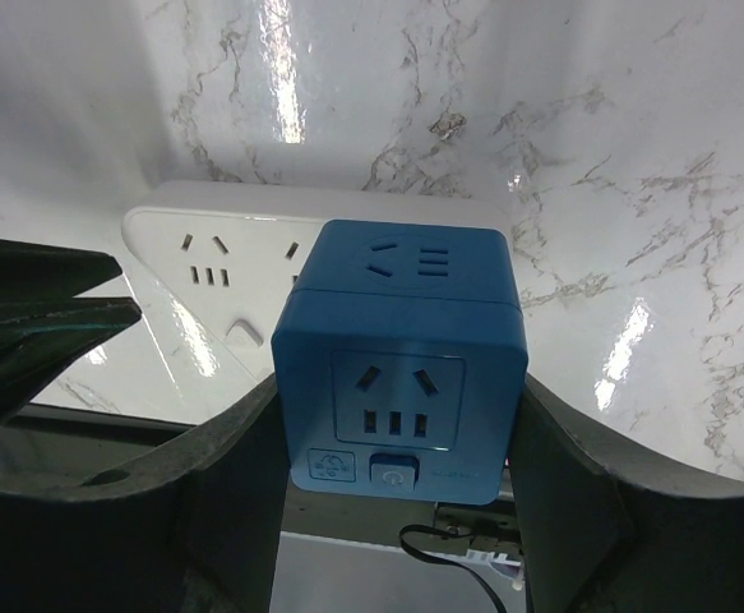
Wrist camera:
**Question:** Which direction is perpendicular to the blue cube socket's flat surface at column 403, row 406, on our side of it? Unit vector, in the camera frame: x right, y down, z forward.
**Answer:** [-0.11, 0.53, -0.84]

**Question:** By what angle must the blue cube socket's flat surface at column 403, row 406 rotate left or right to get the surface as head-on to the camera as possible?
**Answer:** Turn it 5° right.

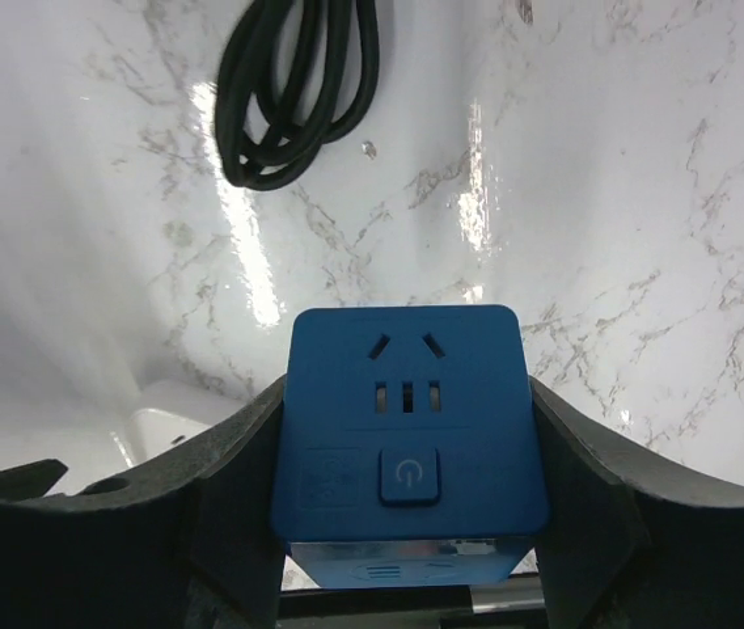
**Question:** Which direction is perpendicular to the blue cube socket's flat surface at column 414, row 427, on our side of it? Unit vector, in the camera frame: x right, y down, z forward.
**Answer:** [-0.04, -0.50, -0.87]

